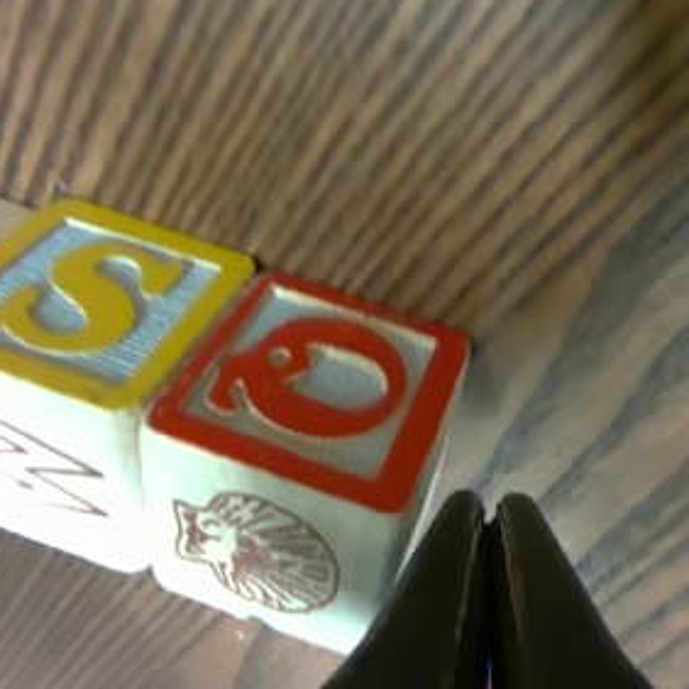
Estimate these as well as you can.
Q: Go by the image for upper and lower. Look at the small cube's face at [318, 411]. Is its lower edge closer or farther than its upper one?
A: closer
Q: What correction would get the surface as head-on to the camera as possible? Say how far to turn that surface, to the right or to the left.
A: turn it 3° left
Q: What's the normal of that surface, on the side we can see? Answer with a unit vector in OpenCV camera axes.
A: (0.07, -0.66, -0.75)
